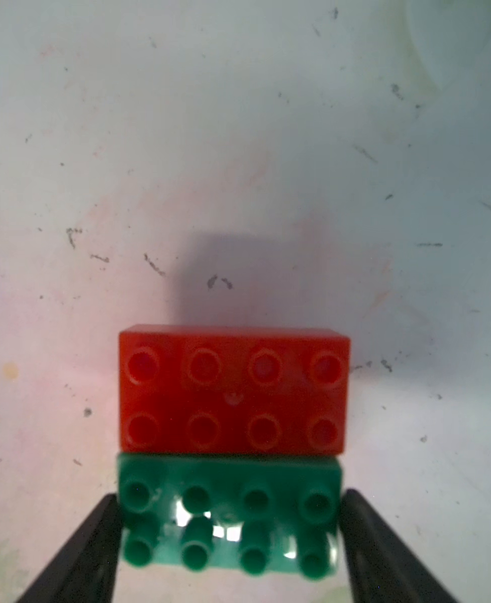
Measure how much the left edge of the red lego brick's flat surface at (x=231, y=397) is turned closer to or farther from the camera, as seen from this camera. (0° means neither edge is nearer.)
Closer by 1°.
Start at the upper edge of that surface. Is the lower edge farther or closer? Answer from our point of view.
Farther.
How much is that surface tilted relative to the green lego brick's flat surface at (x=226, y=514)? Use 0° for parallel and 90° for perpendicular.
1°.
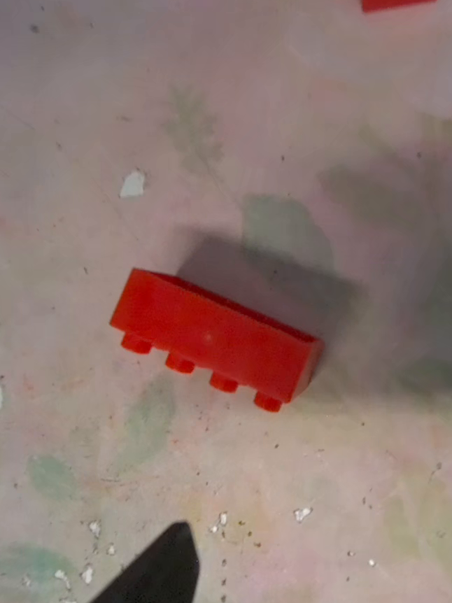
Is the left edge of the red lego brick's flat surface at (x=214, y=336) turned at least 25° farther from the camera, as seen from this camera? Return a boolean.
False
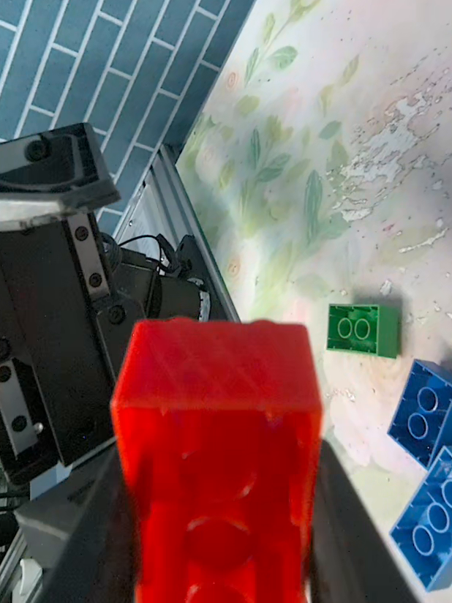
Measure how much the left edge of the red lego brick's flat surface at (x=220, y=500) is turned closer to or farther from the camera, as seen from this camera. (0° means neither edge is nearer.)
Farther by 2°.
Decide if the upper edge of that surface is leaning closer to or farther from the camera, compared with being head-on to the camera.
Closer.
